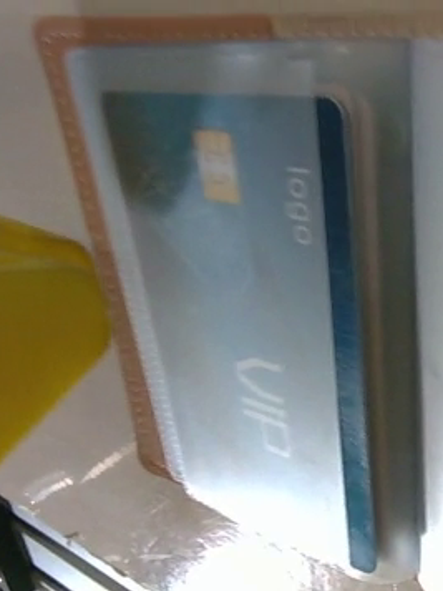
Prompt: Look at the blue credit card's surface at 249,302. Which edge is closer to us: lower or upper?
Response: Upper

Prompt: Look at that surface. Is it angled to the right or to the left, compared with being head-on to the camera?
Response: Left

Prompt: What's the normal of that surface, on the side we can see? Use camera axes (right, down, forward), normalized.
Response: [-0.73, 0.31, -0.61]

